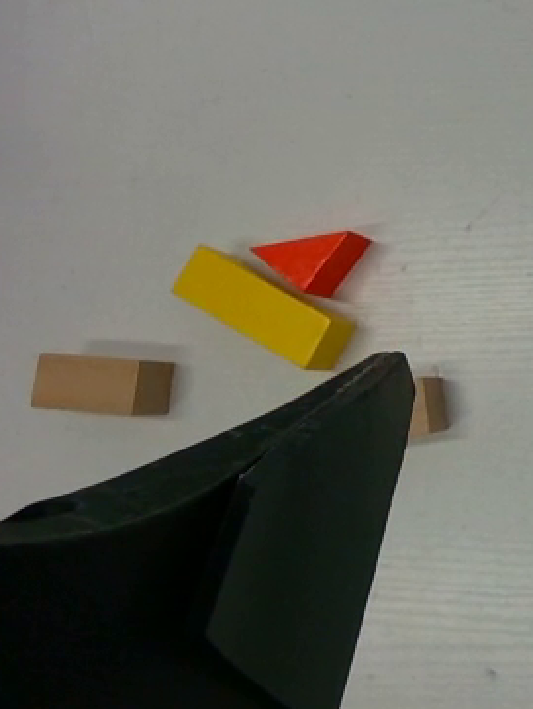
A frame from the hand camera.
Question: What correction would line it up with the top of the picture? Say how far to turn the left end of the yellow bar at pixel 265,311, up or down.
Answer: turn it 29 degrees down

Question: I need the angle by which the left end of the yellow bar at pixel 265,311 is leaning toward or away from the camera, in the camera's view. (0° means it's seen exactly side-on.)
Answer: 28 degrees away from the camera

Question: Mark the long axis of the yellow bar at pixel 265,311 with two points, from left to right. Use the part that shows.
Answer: 184,265 and 341,354

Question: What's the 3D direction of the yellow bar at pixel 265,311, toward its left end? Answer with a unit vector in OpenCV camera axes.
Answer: x=-0.76, y=-0.48, z=0.45

